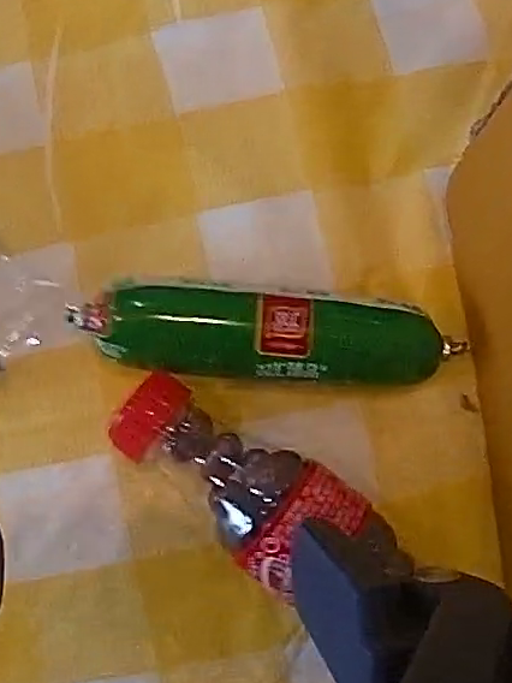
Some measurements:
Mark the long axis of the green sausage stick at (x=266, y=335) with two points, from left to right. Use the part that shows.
(x=67, y=317) and (x=465, y=353)

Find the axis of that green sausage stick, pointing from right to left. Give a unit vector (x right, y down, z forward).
x=-0.99, y=-0.09, z=-0.06

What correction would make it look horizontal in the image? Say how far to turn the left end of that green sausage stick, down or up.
turn it down by 5 deg

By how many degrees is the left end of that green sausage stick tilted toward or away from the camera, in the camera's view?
toward by 4 deg

